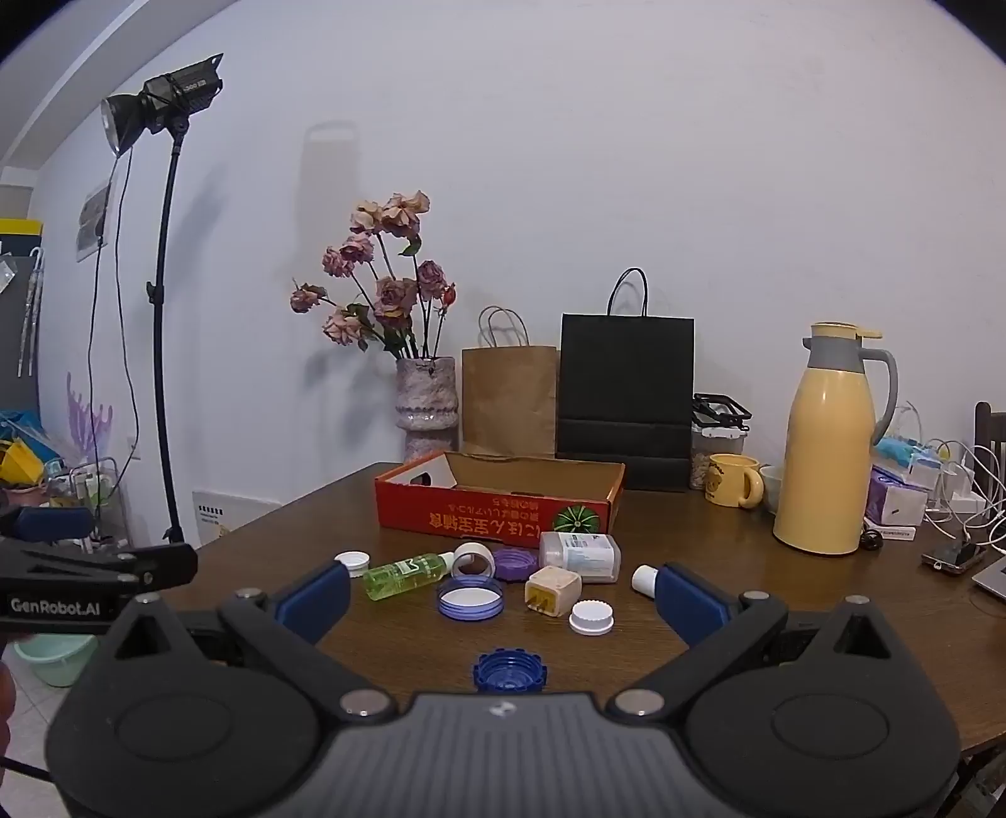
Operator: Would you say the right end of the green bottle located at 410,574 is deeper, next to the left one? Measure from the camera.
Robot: yes
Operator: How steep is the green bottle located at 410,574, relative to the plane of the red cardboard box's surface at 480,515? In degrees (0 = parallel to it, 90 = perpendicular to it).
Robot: 59°
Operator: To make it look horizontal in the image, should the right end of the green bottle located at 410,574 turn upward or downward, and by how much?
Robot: turn it down by 17°
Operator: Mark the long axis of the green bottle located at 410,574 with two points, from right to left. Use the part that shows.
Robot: 455,559 and 364,588
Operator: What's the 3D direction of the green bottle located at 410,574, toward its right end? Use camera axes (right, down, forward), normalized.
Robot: [0.76, -0.08, 0.65]
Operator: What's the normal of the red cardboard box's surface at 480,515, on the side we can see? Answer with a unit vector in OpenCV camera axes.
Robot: [-0.31, 0.14, -0.94]
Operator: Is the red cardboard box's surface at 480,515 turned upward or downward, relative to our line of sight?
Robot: down
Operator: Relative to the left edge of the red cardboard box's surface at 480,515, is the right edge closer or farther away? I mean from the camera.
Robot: closer
